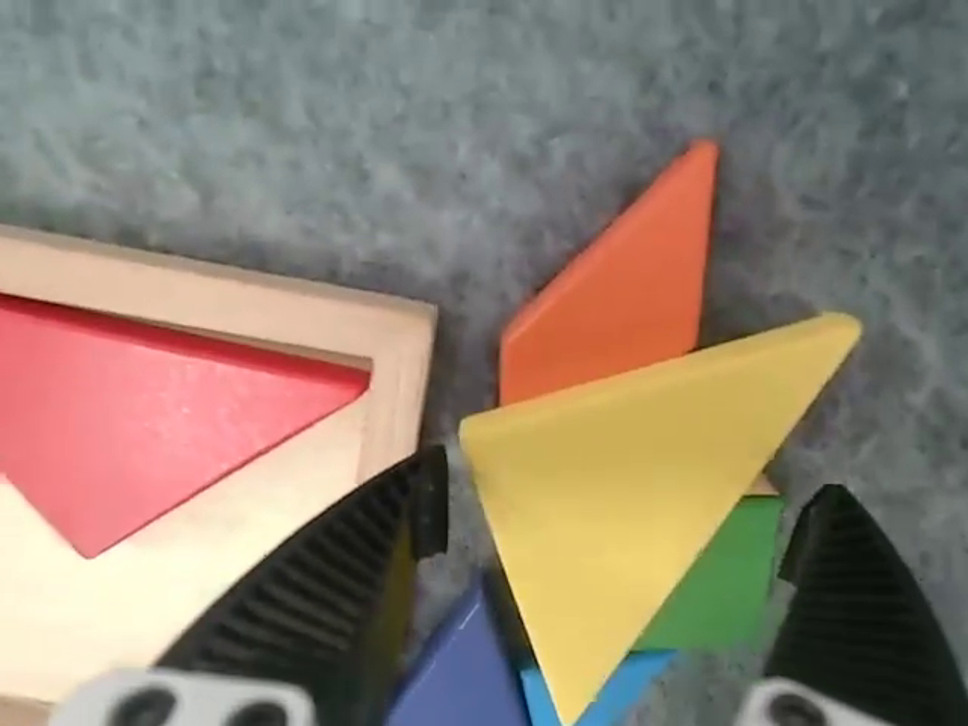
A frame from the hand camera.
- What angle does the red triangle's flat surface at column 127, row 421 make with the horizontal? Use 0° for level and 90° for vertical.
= 2 degrees
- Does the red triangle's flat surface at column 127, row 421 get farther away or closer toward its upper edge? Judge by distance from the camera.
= Closer
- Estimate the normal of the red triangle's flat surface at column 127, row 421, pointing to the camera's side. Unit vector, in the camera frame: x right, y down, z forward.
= x=0.00, y=0.32, z=-0.95
